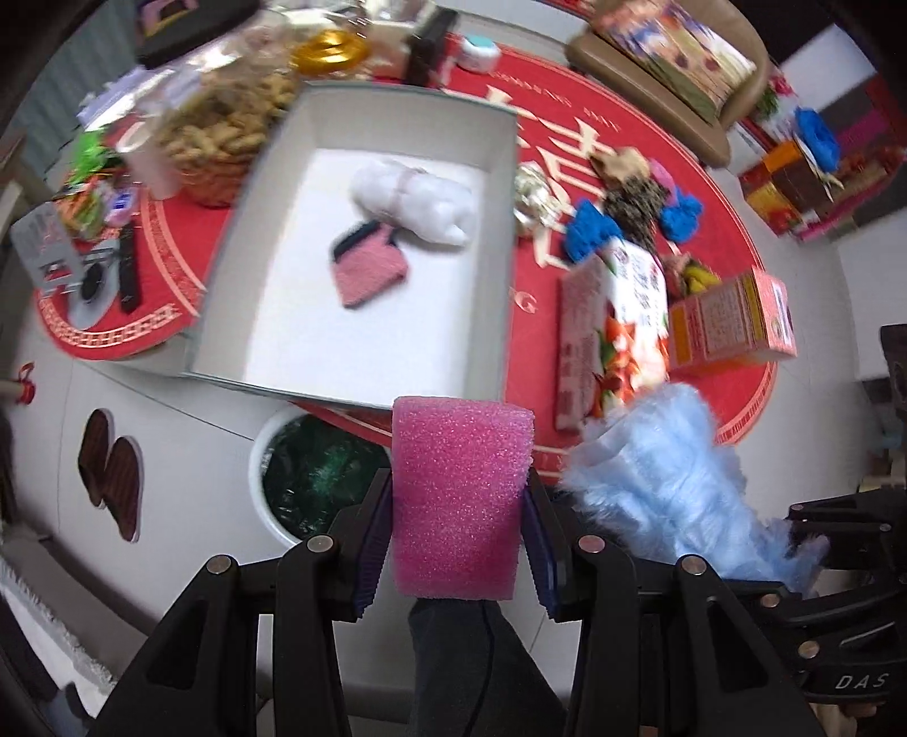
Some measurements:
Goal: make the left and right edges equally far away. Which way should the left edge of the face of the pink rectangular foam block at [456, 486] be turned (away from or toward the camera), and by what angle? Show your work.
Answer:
Normal (right, down, forward): (0.00, -0.01, -1.00)
Result: Turn it away from the camera by 1 degree.
